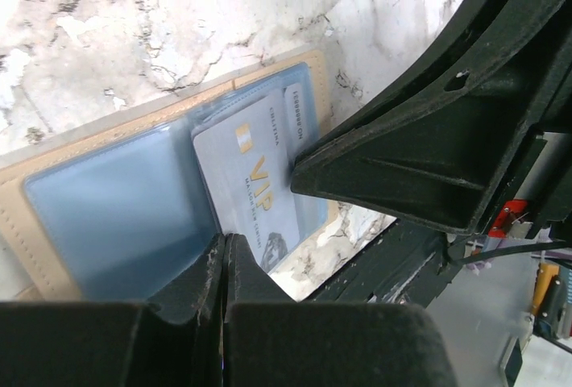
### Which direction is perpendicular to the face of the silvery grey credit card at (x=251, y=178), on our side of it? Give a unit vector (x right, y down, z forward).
(0.74, 0.16, -0.65)

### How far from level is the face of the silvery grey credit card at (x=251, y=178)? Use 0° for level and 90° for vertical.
3 degrees

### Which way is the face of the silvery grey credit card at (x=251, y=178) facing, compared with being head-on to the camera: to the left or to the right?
right

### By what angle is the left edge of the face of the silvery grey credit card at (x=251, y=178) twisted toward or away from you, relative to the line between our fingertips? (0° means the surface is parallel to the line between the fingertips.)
toward by 41 degrees

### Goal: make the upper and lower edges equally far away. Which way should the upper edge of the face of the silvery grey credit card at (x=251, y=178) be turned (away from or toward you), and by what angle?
turn it away from me by 10 degrees

